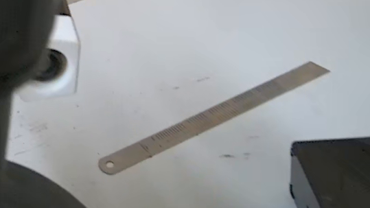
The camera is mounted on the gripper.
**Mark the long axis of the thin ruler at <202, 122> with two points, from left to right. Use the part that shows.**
<100, 170> and <323, 64>

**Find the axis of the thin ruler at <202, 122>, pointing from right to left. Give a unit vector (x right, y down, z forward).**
x=-0.79, y=0.41, z=-0.46

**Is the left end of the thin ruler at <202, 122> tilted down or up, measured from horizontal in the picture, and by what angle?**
25 degrees down

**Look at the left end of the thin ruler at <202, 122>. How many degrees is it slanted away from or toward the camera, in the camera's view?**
29 degrees toward the camera

